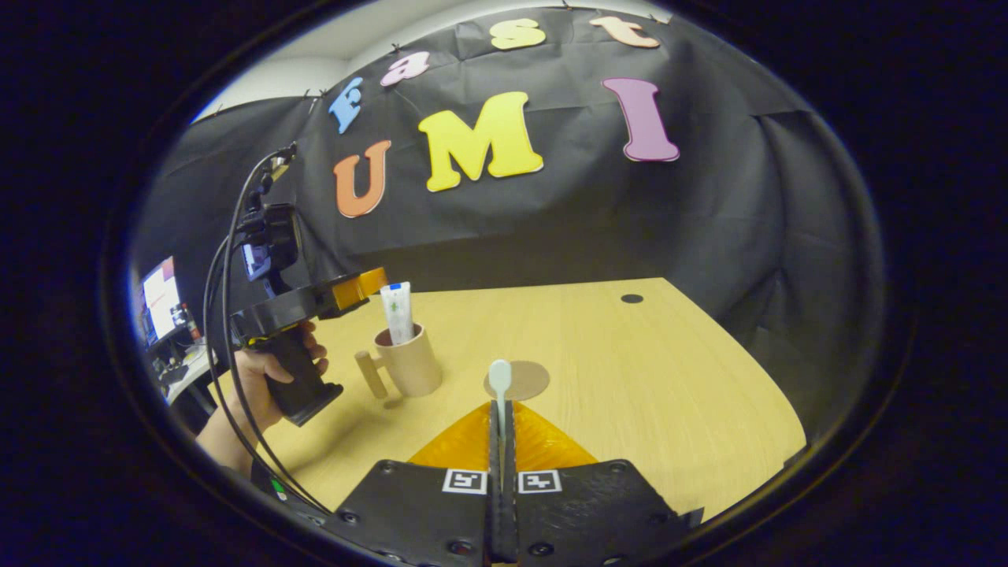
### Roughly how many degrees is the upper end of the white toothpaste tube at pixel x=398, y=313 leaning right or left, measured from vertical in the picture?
left by 10 degrees

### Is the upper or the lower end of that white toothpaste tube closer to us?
upper

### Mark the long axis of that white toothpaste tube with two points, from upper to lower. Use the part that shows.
x=394, y=283 and x=404, y=344

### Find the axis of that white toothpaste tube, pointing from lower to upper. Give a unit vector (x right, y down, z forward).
(-0.04, -0.99, -0.16)

